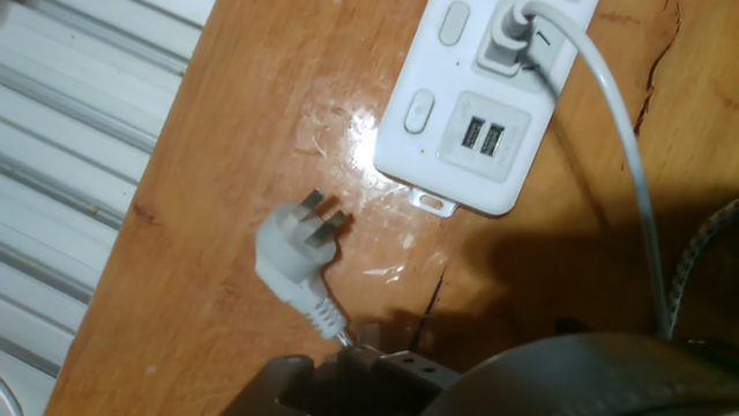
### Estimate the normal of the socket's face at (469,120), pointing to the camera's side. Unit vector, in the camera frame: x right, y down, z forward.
(-0.11, 0.02, -0.99)

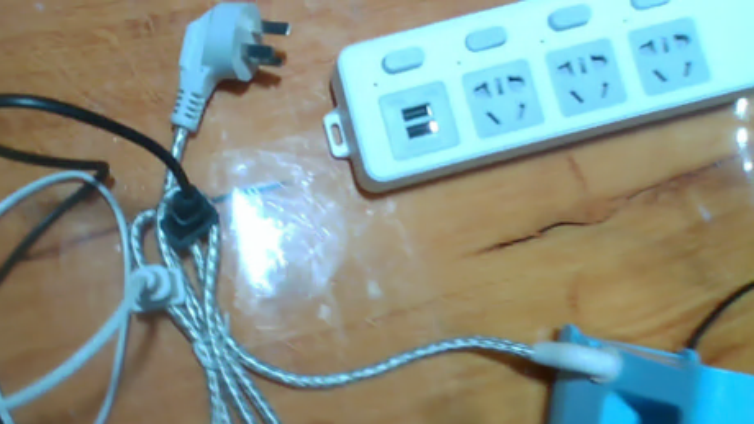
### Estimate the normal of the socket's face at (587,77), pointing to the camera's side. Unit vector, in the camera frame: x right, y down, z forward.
(0.16, -0.16, -0.97)

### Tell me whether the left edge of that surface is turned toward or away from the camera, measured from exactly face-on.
Toward.

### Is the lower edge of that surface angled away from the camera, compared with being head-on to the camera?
No.

